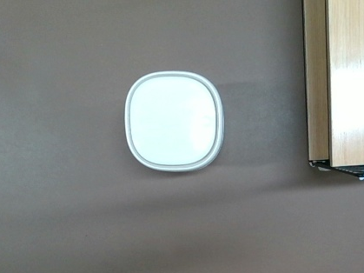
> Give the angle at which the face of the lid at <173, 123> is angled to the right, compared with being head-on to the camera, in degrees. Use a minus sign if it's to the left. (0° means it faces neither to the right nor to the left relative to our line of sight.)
-8
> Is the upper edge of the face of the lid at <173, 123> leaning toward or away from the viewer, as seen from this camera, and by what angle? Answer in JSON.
{"direction": "away", "degrees": 7}
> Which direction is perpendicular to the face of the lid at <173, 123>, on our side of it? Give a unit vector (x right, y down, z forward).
x=-0.11, y=-0.08, z=-0.99
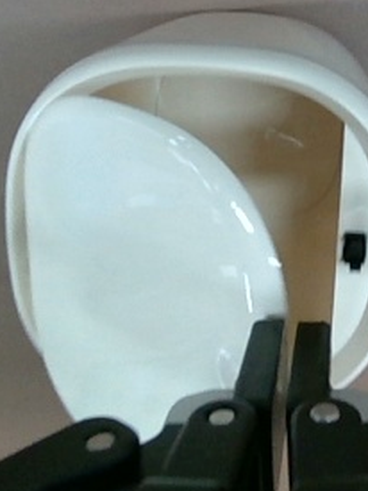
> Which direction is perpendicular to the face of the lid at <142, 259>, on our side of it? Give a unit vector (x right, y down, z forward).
x=-0.58, y=0.33, z=-0.74
